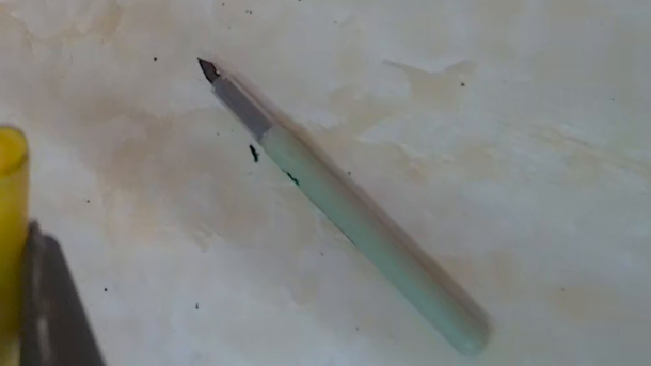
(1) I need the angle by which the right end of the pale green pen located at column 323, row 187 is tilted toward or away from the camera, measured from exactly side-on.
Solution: 15 degrees toward.
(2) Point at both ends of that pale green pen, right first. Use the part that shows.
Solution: column 484, row 346 and column 197, row 61
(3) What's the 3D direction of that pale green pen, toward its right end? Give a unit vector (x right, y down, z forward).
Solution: x=0.70, y=0.66, z=-0.25
